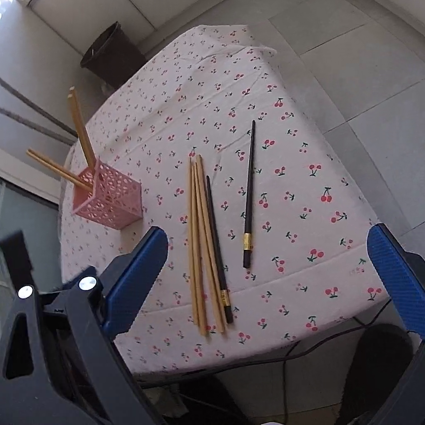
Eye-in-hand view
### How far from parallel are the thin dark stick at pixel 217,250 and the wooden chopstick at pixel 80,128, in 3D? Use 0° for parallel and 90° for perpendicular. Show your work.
Ends: lower 230,323; upper 207,175
Axis, upper to lower (right, down, forward): (0.12, 0.92, -0.38)
Other ends: upper 69,87; lower 95,169
Other axis, lower to upper: (-0.12, -0.70, -0.70)
Result: 67°

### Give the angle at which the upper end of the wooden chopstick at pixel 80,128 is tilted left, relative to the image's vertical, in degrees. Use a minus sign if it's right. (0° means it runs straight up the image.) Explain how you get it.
Ends: upper 69,87; lower 95,169
Result: 17

